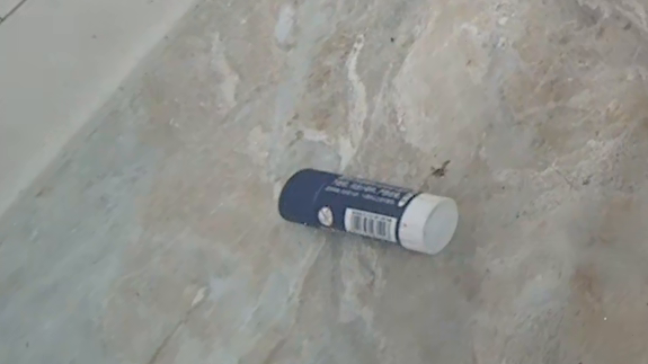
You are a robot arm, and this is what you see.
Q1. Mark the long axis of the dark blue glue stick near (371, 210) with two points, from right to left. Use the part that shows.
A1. (455, 229) and (281, 190)

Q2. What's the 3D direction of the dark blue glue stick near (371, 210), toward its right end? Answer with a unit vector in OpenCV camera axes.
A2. [0.69, 0.22, -0.69]

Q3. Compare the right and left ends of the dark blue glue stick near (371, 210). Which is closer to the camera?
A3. Right

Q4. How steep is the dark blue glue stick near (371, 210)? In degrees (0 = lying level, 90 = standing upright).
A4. 2 degrees

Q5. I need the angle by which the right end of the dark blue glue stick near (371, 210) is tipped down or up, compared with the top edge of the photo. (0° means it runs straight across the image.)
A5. 13 degrees down

